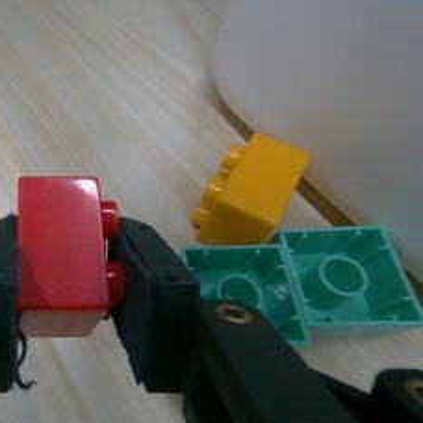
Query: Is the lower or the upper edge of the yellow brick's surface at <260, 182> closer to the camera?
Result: Lower
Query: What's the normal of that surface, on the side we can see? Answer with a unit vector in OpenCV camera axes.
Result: [0.23, -0.49, -0.84]
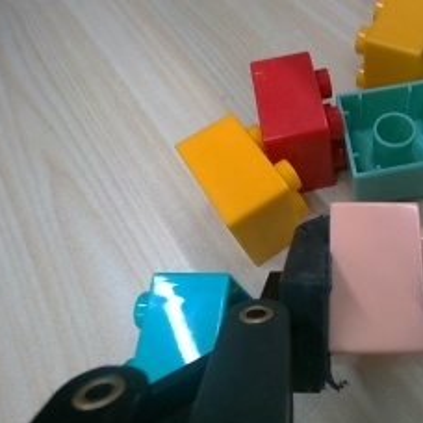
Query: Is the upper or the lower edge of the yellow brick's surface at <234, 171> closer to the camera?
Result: Lower
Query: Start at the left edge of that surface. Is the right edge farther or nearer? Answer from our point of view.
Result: Nearer
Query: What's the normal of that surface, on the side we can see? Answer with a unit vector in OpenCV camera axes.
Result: [-0.33, -0.42, -0.85]
